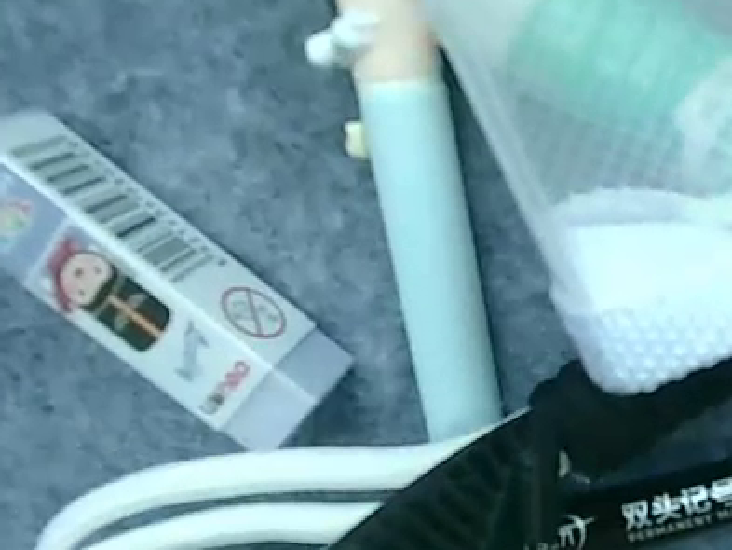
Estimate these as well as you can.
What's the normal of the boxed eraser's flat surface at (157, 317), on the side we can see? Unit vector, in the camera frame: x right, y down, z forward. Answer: (-0.34, 0.35, -0.88)
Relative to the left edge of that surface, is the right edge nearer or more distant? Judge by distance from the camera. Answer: nearer
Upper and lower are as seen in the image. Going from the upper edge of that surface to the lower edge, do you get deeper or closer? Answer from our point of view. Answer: deeper
